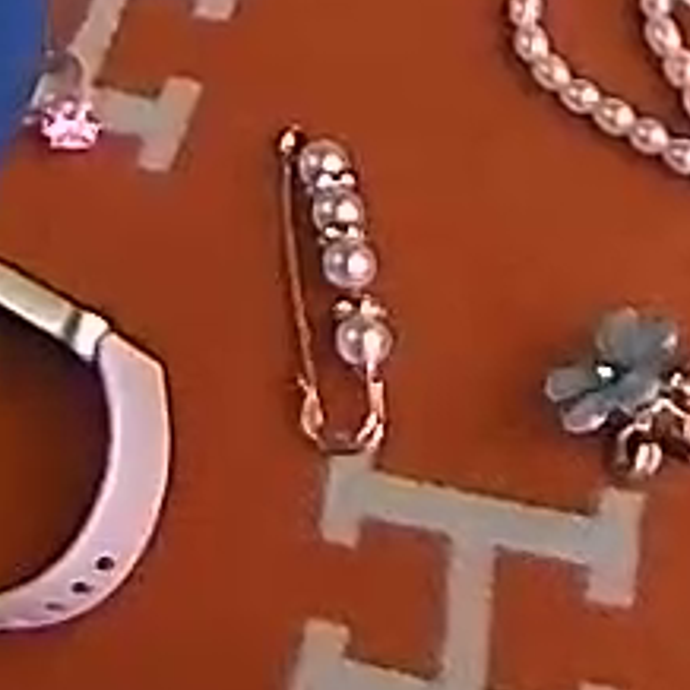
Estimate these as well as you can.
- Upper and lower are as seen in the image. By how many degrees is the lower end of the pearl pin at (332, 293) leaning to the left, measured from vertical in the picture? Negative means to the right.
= -7
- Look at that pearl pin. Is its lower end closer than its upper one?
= Yes.
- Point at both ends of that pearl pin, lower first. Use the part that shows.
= (355, 458) and (312, 127)
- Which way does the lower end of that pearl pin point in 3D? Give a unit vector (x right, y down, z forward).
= [0.10, 0.95, -0.30]
